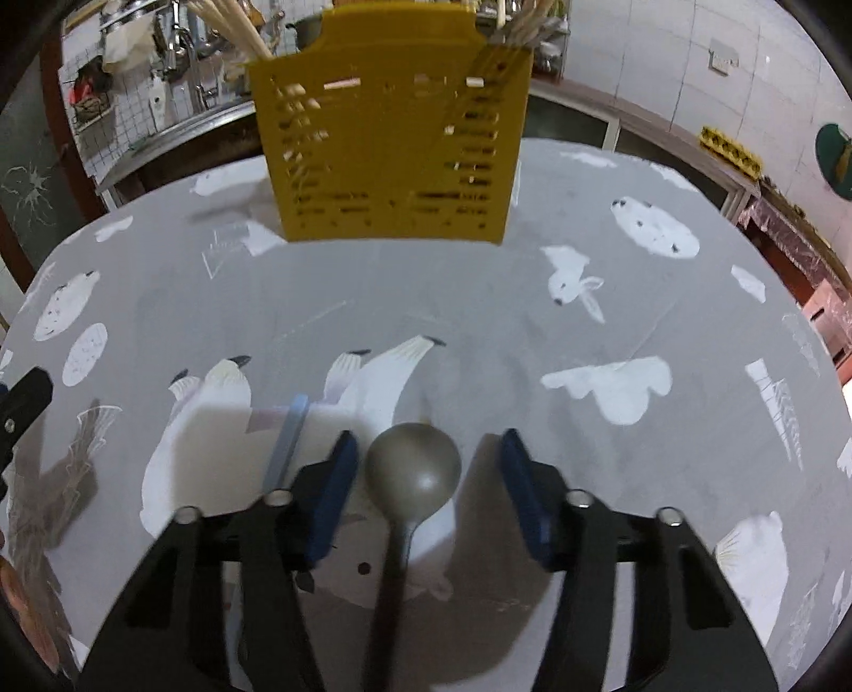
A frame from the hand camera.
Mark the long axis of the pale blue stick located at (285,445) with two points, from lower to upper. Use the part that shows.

(268,495) and (304,394)

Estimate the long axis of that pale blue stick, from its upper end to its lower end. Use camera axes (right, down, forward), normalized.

(-0.19, 0.80, -0.58)

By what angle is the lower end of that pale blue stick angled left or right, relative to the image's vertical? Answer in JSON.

{"direction": "left", "degrees": 20}

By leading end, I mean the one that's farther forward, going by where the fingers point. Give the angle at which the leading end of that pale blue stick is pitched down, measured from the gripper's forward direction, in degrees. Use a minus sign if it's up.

-40

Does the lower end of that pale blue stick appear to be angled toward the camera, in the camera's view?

yes

